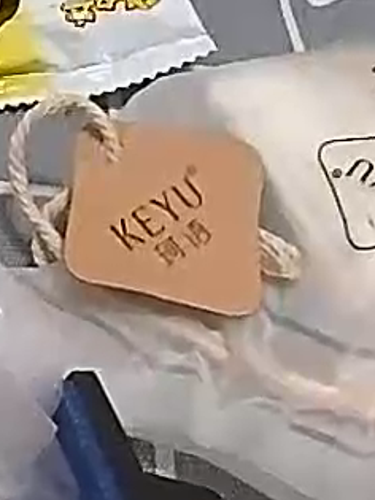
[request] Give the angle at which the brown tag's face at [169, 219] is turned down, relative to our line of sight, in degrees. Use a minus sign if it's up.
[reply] -32
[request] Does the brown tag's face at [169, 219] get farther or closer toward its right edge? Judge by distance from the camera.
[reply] farther
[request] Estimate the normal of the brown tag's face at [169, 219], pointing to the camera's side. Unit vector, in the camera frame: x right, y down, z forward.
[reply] (0.26, -0.49, -0.83)
